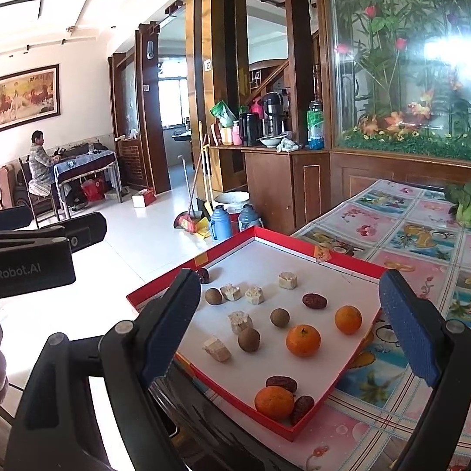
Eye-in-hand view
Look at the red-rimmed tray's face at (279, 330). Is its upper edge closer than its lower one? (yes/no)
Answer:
No.
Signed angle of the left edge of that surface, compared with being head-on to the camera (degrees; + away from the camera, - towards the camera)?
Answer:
2
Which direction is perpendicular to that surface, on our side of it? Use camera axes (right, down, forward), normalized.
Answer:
[-0.09, -0.88, -0.47]
